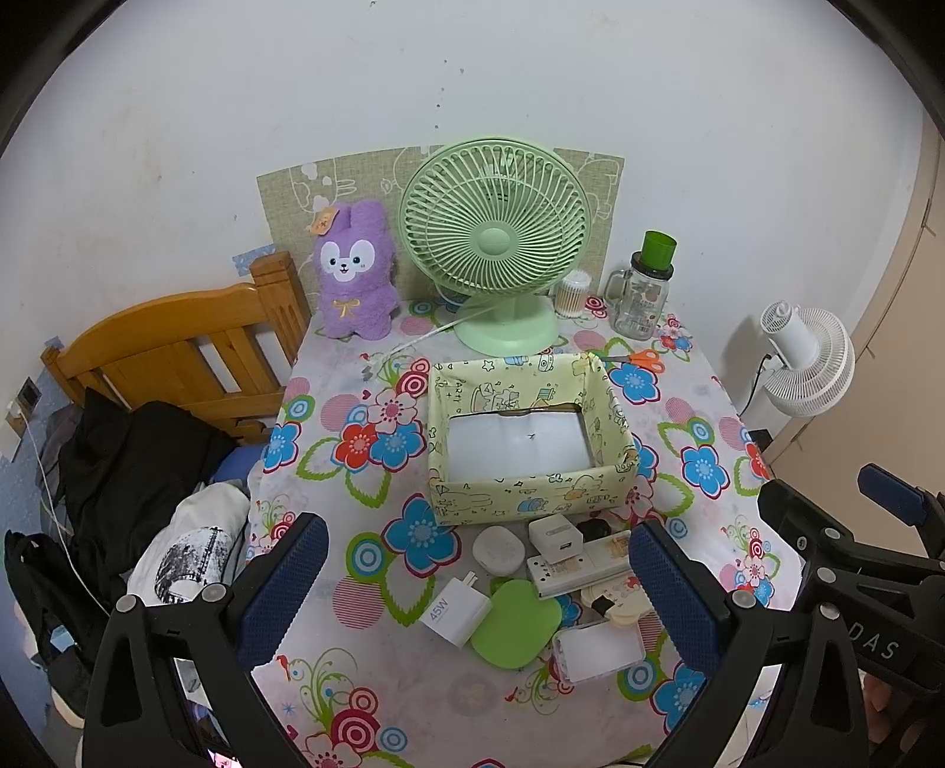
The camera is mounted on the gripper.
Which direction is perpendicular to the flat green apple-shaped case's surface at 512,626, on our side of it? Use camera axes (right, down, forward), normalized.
[-0.02, -0.69, -0.72]
